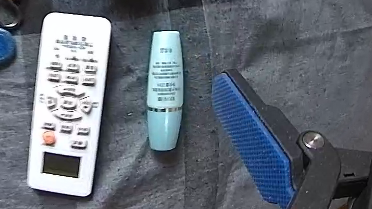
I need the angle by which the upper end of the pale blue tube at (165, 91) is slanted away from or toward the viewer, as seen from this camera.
toward by 6°

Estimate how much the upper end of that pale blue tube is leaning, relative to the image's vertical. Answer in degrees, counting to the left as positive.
-2

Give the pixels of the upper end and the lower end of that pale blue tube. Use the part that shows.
(166, 30) and (162, 152)

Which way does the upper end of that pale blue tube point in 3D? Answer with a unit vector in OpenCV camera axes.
x=0.01, y=-0.99, z=-0.15

